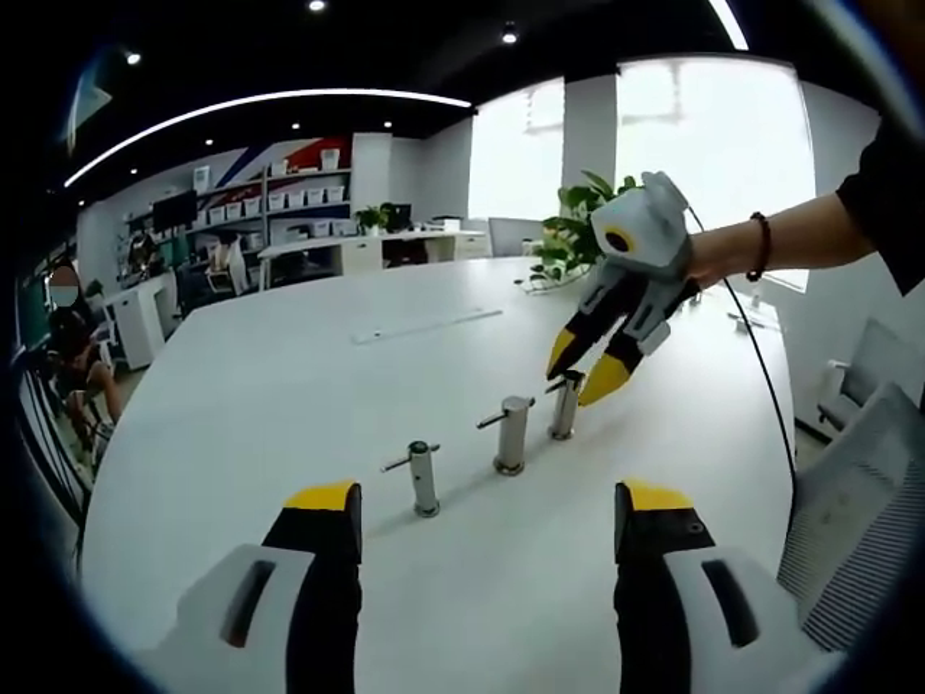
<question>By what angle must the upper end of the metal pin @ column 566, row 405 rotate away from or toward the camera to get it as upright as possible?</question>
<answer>turn it 4° toward the camera</answer>
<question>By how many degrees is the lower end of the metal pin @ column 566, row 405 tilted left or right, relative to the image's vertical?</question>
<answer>10° left</answer>
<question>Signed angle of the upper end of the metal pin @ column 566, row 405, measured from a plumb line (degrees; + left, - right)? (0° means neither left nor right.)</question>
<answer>2</answer>
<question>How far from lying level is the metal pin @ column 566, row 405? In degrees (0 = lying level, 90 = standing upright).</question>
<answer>86°</answer>
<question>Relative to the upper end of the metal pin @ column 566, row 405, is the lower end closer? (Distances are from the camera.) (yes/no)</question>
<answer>no</answer>
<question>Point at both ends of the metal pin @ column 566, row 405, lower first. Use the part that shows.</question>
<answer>column 559, row 440 and column 572, row 370</answer>
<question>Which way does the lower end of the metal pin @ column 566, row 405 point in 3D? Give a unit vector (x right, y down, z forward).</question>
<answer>[-0.01, 0.94, 0.34]</answer>
